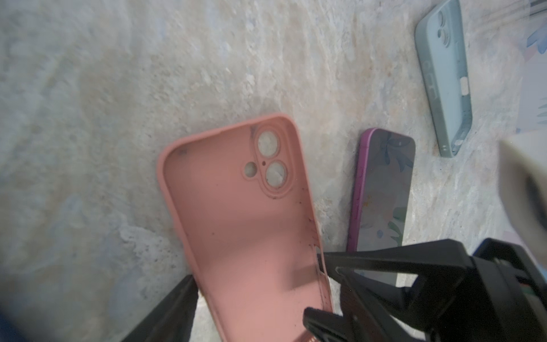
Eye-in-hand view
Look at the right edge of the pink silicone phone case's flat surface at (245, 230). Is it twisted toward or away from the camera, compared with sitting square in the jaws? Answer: Away
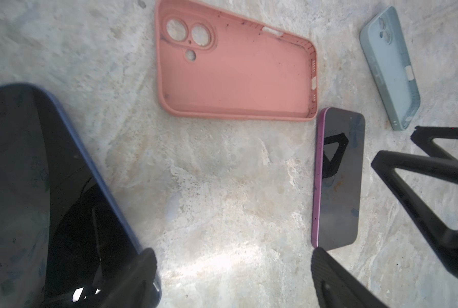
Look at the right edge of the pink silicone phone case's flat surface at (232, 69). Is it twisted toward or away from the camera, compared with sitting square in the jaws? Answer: Away
